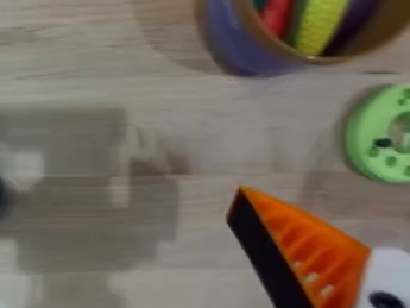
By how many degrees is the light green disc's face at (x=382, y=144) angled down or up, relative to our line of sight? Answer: 12° up
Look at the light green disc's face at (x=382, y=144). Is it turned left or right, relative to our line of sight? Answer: right
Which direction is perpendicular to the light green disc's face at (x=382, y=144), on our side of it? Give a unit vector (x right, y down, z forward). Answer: [0.39, -0.17, -0.91]
